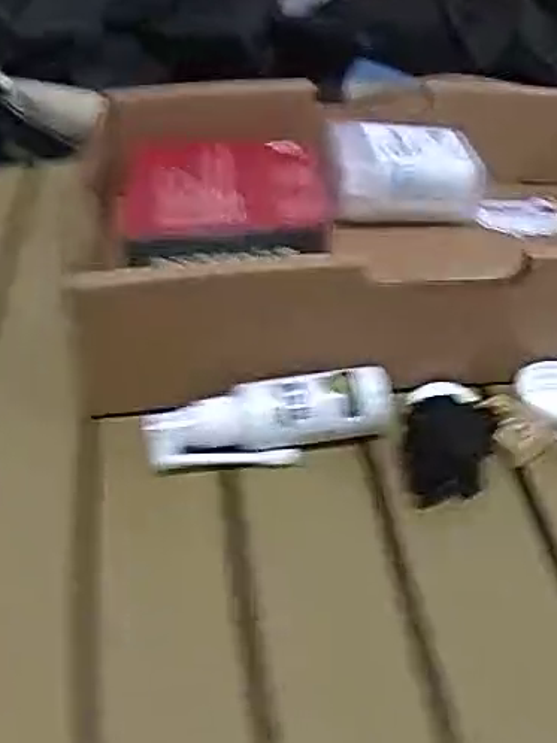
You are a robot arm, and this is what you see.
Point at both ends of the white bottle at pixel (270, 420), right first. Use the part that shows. (393, 392) and (148, 450)
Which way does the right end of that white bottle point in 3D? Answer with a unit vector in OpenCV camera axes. x=0.97, y=-0.21, z=0.08
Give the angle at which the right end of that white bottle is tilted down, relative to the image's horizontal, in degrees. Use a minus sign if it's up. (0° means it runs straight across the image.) -13
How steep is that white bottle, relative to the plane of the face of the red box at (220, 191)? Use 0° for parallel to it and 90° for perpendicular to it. 6°.
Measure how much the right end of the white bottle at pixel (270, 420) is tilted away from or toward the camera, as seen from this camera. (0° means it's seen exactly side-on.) 4° away.
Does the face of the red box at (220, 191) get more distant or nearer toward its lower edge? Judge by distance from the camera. Nearer.
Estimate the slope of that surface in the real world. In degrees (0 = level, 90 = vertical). 1°.
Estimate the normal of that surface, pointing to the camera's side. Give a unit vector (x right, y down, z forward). x=0.00, y=-0.77, z=-0.64
